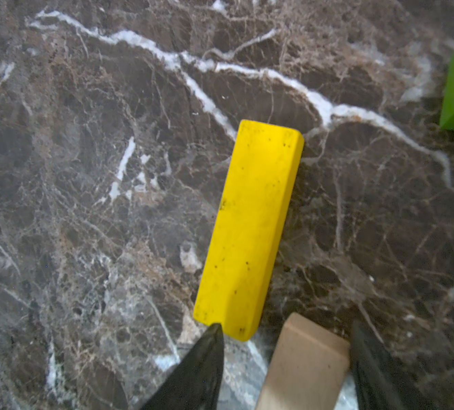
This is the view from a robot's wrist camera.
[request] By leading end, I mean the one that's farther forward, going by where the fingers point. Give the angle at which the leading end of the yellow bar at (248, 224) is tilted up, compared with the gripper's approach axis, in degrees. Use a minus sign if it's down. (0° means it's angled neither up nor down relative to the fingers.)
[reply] 64
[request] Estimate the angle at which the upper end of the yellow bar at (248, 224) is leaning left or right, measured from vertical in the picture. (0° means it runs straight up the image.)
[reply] Right by 14 deg.
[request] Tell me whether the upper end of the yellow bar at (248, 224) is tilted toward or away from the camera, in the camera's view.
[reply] Toward the camera.
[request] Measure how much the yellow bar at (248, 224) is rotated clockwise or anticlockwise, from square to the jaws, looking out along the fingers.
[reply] Clockwise by 16 deg.
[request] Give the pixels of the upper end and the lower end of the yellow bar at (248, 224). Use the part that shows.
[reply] (272, 122) and (221, 337)
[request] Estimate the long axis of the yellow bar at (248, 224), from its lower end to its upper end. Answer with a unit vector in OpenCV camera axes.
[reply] [0.24, -0.97, -0.08]
